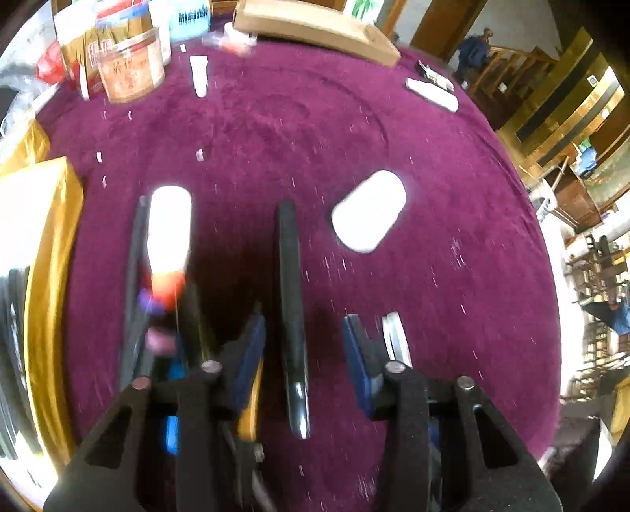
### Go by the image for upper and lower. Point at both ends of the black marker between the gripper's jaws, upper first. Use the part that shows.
(x=285, y=201) and (x=300, y=440)

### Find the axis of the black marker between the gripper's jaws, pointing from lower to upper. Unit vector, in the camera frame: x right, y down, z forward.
(-0.09, -0.91, 0.41)

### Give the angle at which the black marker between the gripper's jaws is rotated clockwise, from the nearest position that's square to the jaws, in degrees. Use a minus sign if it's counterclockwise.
-5

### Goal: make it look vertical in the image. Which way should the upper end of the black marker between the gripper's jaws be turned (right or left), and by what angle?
Turn it 4° right.

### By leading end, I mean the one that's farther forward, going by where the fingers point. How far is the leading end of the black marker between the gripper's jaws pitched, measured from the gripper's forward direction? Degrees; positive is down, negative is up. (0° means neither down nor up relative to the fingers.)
-51

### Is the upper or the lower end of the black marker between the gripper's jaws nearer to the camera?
Lower.

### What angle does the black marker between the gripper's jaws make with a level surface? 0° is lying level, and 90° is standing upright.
4°.

